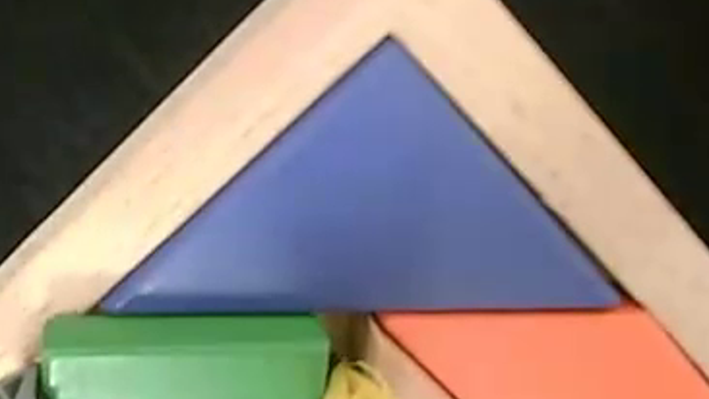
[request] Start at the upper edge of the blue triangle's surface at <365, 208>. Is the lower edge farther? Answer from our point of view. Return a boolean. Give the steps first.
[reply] Normal (right, down, forward): [0.20, 0.46, -0.87]
Result: True
